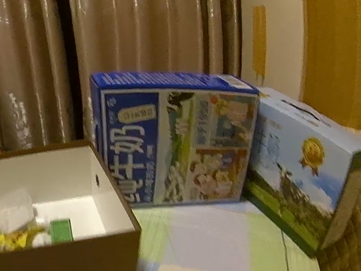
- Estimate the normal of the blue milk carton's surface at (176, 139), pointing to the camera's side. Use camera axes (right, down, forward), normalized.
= (0.33, 0.39, -0.86)
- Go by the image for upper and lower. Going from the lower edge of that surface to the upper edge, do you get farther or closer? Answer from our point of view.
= Closer.
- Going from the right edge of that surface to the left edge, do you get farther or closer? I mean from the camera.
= Closer.
